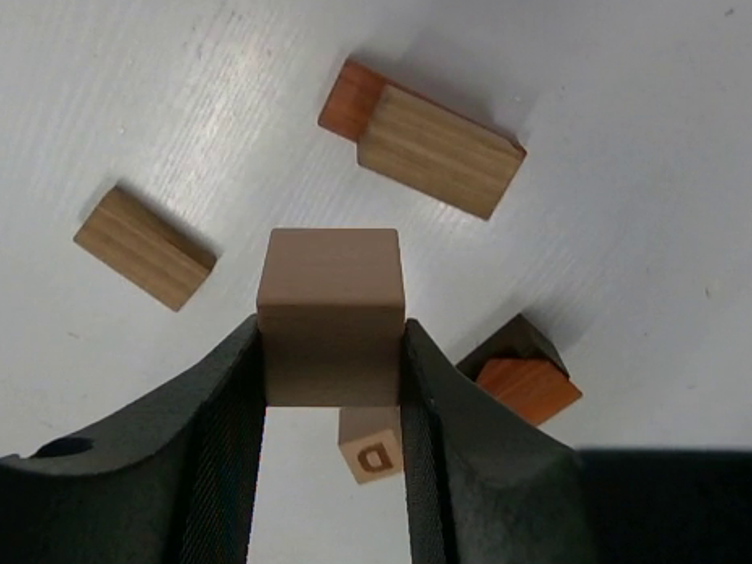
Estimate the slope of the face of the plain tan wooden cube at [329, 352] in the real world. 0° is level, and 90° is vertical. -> 11°
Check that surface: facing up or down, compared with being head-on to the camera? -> Down
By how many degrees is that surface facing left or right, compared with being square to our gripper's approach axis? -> 0°
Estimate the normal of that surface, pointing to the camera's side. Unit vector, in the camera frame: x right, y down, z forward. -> (0.01, 0.61, -0.79)
